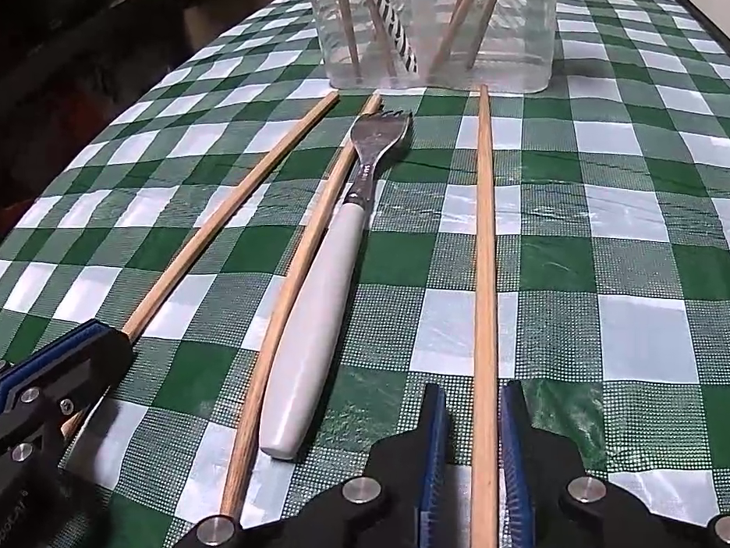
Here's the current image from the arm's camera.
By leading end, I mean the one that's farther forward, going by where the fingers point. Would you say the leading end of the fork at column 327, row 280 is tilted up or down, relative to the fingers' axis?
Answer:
Up
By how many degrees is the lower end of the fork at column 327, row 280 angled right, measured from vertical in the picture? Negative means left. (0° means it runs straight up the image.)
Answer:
-18
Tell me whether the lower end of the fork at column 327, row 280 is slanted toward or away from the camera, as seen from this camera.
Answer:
Toward
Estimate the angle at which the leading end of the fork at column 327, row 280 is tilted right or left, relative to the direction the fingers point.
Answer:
Right by 4 deg
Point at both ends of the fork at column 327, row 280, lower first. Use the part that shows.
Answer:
column 276, row 458 and column 392, row 106
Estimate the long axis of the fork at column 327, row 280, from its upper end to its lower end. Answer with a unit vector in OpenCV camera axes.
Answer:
(-0.20, 0.73, -0.65)
